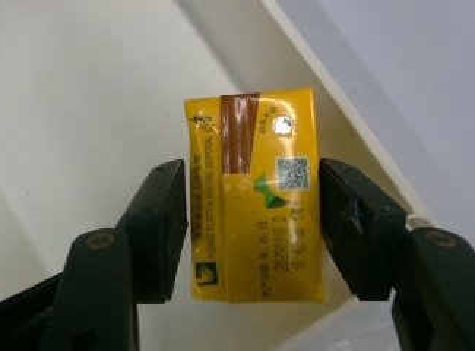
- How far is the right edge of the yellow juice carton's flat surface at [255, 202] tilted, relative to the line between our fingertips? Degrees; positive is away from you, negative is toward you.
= -5
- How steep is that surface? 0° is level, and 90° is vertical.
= 1 degree
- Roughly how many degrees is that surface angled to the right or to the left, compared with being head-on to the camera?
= 0 degrees
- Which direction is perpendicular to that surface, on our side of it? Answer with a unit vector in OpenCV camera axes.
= [-0.06, -0.06, -1.00]
